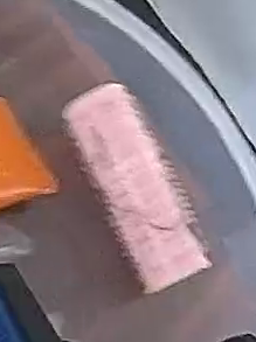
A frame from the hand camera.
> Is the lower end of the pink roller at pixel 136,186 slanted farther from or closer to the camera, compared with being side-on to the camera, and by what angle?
Closer by 6°.
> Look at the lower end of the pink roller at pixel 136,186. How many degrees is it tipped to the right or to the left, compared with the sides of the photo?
Right by 25°.
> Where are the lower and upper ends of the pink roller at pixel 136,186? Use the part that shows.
180,283 and 89,90
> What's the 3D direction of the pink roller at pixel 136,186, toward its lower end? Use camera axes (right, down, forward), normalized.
[0.45, 0.89, -0.13]
